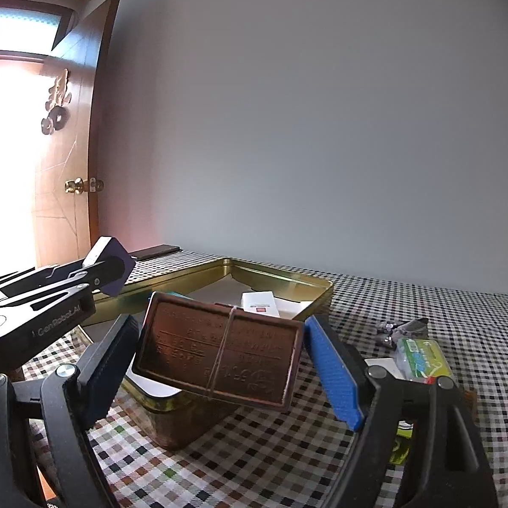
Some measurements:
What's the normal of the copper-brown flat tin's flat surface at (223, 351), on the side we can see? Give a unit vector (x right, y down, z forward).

[0.07, -0.47, -0.88]

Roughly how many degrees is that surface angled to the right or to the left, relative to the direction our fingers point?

4° to the left

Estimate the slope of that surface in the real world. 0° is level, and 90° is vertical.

49°

